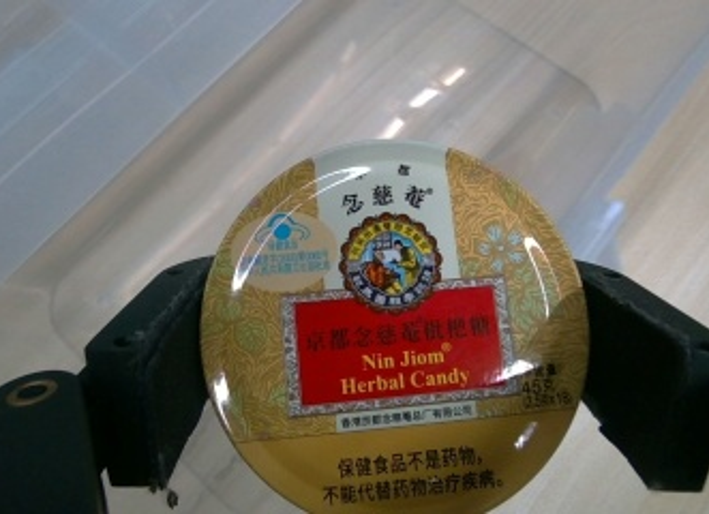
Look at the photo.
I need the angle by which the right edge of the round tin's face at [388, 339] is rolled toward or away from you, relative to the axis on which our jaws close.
Away from me by 2 degrees.
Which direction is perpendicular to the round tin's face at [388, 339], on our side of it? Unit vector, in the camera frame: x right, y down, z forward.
(0.05, -0.09, -0.99)
